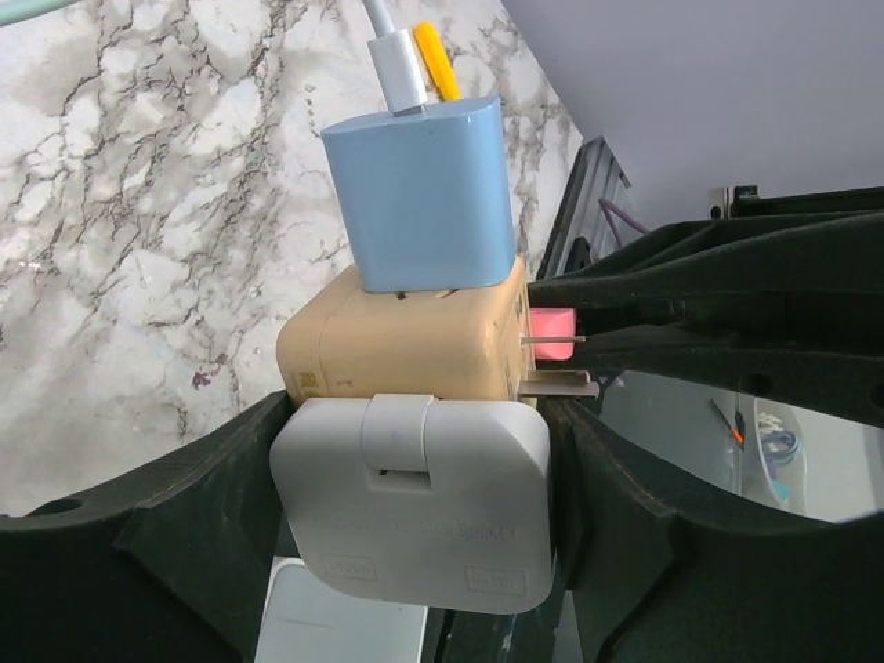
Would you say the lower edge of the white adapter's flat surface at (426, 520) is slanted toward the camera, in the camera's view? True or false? false
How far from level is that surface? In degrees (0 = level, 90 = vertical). 71°
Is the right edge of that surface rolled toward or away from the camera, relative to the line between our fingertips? toward
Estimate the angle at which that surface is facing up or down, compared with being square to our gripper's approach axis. 24° up
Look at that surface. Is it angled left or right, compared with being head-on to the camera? left
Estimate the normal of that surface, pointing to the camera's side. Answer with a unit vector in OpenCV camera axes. [-0.21, 0.41, -0.89]
